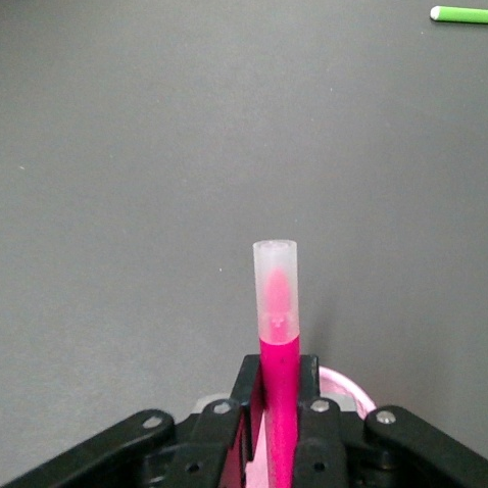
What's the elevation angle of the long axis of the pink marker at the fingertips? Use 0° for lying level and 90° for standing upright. 33 degrees
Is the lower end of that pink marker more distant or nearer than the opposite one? more distant
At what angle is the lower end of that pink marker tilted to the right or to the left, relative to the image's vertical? 1 degree to the right
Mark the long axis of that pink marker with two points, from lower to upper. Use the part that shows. 283,487 and 276,240
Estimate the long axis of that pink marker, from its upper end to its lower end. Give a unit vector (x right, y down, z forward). x=0.04, y=0.99, z=0.16
